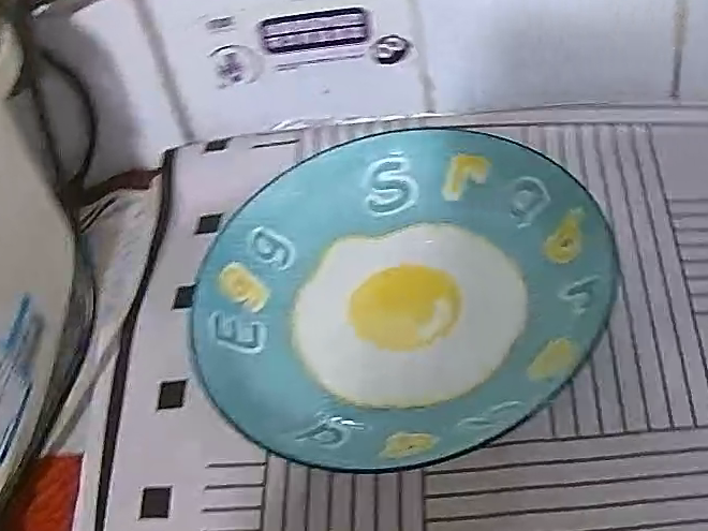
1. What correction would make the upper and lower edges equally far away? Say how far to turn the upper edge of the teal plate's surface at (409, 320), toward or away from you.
Turn it toward me by 38°
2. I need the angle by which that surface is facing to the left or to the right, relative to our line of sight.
Left by 11°
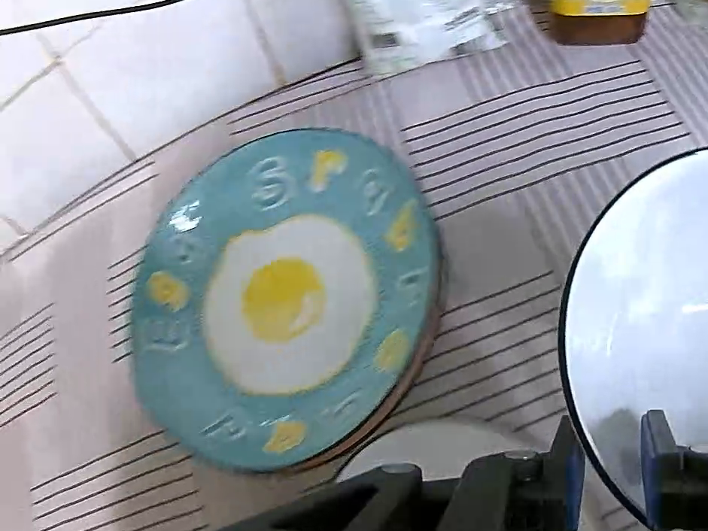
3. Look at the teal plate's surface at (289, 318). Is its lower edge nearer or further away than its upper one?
Nearer
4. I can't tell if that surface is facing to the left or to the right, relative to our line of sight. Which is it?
Left
